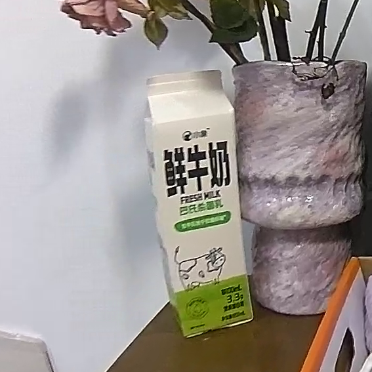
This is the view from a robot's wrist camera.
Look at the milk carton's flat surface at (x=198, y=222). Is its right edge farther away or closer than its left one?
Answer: farther away
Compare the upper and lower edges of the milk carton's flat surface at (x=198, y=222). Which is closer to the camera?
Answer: the upper edge
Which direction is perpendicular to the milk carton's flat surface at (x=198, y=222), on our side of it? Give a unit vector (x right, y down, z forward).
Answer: x=0.18, y=0.18, z=-0.97
